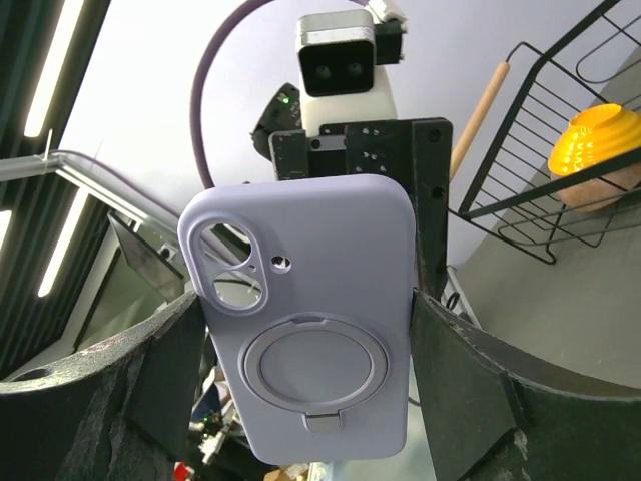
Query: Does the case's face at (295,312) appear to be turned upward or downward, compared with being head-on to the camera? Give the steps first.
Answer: Normal (right, down, forward): (0.01, 0.51, -0.86)
Result: down
